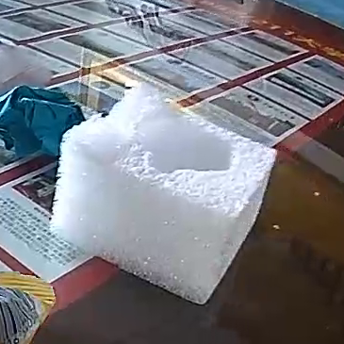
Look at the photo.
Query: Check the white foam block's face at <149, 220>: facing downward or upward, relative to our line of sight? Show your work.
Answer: Normal (right, down, forward): (-0.33, 0.35, -0.88)
Result: downward
